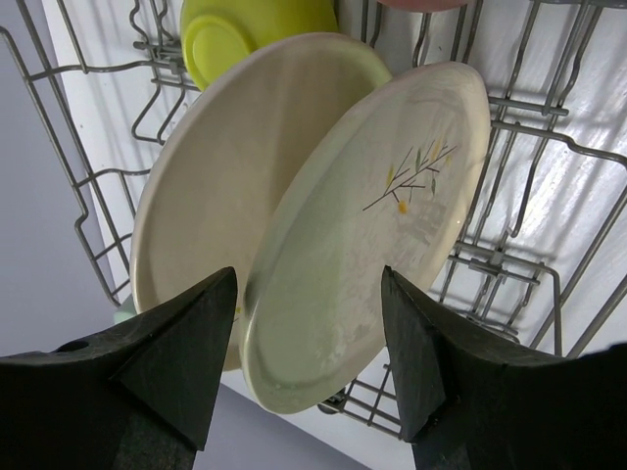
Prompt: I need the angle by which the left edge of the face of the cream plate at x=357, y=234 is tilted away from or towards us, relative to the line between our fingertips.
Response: 47 degrees towards us.

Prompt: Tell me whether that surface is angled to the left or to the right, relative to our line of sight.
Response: To the right.

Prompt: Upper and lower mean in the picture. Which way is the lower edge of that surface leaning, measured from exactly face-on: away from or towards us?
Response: Away from us.

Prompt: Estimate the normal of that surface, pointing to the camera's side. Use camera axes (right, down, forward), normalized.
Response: [0.71, 0.46, -0.53]

